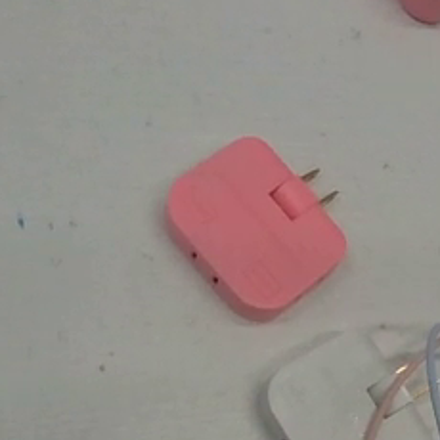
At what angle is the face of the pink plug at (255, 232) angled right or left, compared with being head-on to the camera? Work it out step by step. Normal (right, down, forward): (0.17, -0.41, -0.89)
Result: Right by 13°
